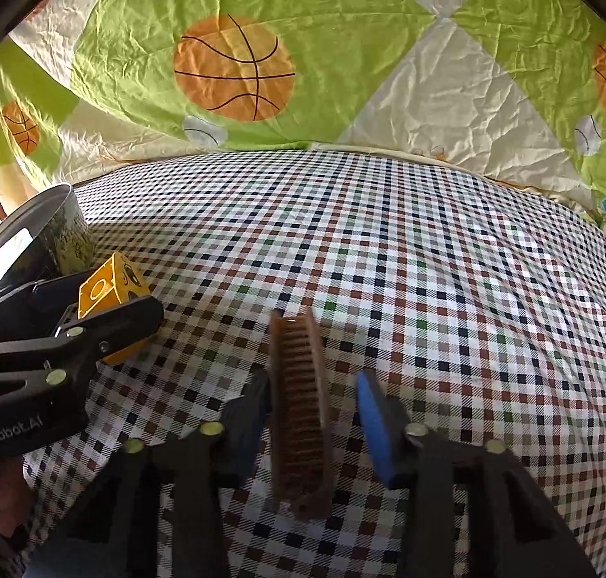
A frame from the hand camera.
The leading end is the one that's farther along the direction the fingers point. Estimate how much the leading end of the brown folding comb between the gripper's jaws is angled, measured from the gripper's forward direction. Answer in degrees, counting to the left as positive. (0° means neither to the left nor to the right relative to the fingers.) 2
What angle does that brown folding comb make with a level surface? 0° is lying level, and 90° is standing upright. 5 deg
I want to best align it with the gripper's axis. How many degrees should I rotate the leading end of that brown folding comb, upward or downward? turn it 31 deg downward
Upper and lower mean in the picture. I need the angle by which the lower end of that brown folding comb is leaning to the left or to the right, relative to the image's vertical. 1 deg to the right
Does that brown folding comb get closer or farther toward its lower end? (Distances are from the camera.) closer
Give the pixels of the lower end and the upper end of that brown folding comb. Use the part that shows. (301, 519) and (299, 309)
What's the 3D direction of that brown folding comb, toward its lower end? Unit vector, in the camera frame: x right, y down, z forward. [0.01, 0.68, -0.74]
